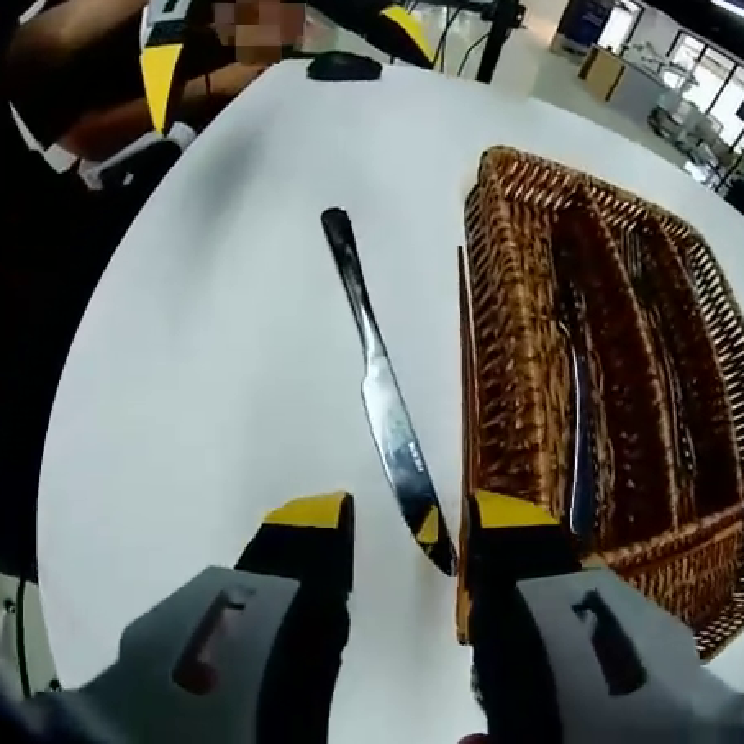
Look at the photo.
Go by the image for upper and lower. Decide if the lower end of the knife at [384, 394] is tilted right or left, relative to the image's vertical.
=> Right
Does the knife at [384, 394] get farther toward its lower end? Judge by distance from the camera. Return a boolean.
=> False
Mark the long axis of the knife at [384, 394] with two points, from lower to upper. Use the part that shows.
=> [442, 577] and [333, 207]
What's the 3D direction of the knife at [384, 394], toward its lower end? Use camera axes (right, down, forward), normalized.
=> (0.25, 0.90, -0.36)
